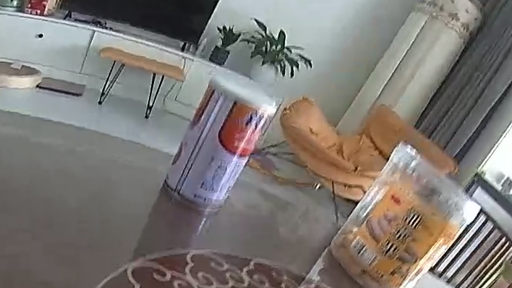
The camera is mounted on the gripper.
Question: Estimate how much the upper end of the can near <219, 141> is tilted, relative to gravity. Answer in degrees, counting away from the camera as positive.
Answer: 1

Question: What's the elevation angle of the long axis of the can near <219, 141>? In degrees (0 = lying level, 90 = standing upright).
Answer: 89 degrees

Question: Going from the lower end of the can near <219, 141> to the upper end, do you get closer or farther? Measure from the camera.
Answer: closer

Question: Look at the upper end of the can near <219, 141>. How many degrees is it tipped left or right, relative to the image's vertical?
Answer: 26 degrees right

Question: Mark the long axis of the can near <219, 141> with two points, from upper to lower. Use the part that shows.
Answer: <250, 81> and <189, 203>

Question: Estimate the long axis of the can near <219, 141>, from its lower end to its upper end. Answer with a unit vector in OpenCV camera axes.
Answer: [0.45, -0.87, -0.20]

